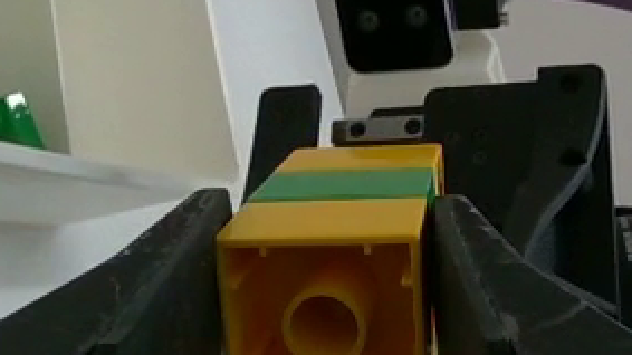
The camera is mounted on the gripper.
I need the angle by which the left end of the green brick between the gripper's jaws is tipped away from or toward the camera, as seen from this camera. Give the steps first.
Ends: left (248, 188); right (434, 182)
Axis, right to left (right, down, forward): [-0.99, 0.03, 0.16]
Result: 8 degrees away
